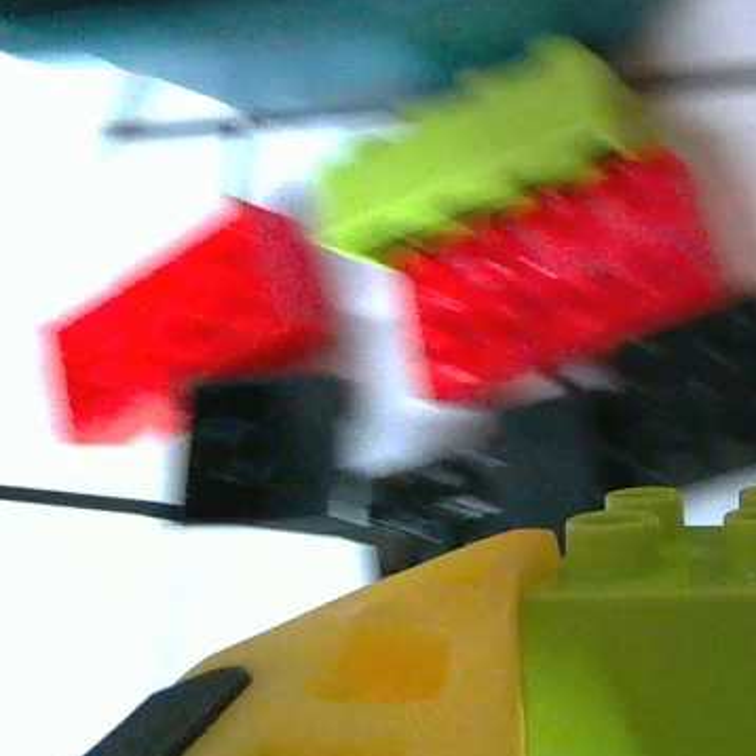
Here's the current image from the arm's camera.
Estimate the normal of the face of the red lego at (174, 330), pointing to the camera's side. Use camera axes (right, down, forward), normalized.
x=-0.59, y=-0.05, z=-0.80
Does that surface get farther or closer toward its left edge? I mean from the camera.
Farther.
